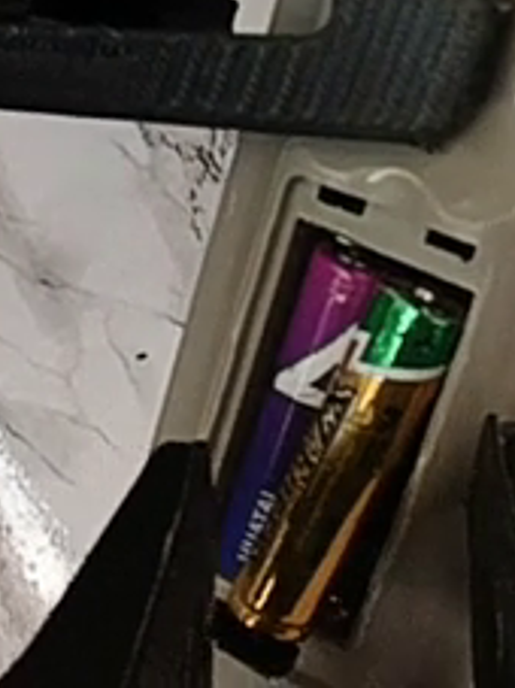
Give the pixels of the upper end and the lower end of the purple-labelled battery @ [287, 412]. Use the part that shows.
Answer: [352, 249] and [220, 575]
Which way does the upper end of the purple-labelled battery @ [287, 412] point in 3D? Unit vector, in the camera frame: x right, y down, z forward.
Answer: (0.33, -0.87, -0.37)
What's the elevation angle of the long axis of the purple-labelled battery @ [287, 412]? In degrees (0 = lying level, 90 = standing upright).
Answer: 28°
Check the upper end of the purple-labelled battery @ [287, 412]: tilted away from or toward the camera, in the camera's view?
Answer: toward
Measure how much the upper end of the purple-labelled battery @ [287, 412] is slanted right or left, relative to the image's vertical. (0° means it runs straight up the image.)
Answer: right by 22°
